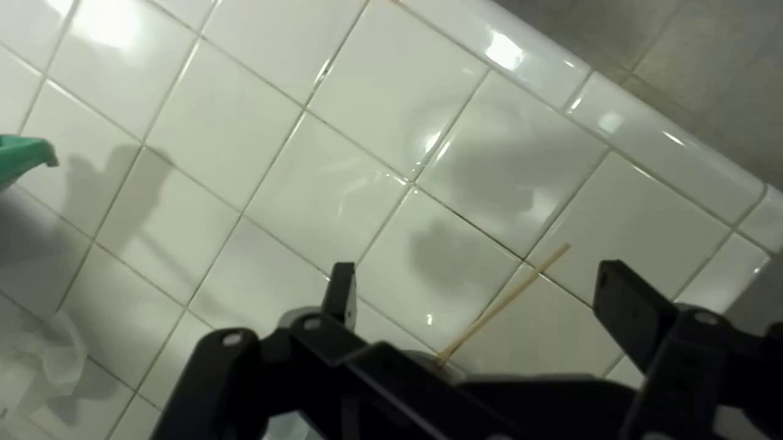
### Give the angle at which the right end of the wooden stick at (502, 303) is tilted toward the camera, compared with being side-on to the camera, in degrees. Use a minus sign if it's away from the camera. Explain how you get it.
Ends: right (569, 244); left (435, 362)
Axis, left to right (right, down, forward): [0.69, -0.69, -0.21]
Result: 10

